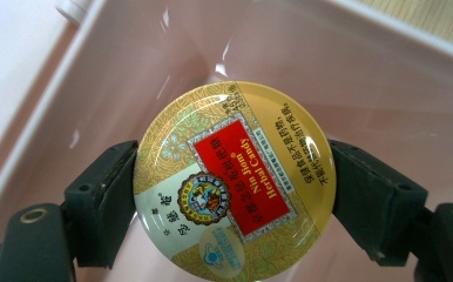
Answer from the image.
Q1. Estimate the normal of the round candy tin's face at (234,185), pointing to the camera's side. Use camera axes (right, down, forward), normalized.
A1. [0.04, -0.01, -1.00]

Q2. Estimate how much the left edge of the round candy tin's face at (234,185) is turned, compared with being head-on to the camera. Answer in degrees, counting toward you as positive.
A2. 4

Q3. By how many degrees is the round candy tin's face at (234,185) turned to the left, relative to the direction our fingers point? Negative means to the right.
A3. 3

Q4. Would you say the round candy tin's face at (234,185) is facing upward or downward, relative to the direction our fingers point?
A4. Upward

